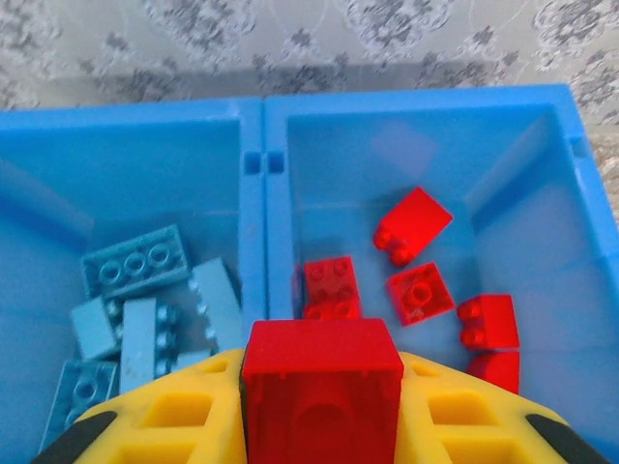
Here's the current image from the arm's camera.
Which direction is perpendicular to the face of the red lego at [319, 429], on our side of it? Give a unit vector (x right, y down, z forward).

x=-0.01, y=0.07, z=-1.00

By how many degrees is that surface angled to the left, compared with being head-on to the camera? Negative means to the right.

-1

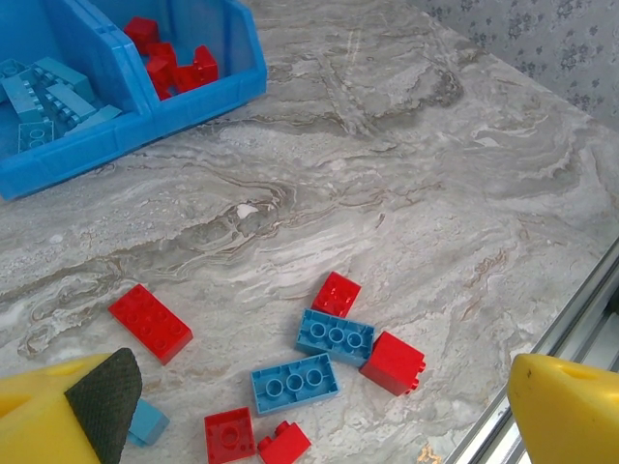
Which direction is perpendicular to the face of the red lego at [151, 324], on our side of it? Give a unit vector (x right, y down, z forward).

x=0.12, y=-0.55, z=-0.83

